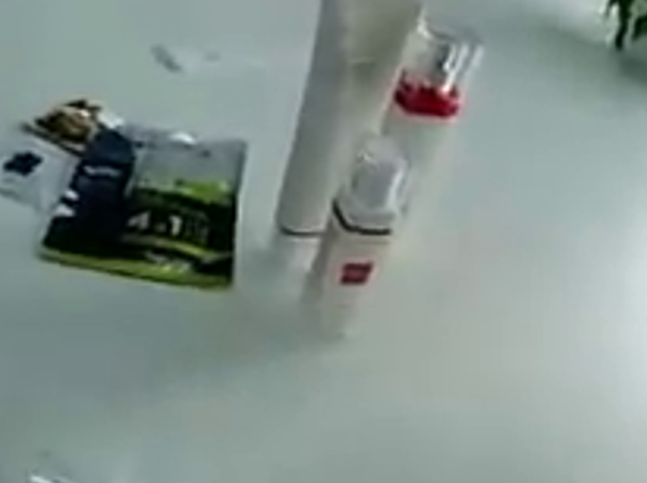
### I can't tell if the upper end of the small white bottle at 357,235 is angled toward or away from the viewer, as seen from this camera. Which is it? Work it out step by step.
Ends: upper 390,141; lower 323,329
Axis, lower to upper (right, down, forward): (0.26, -0.80, -0.54)
Result: toward

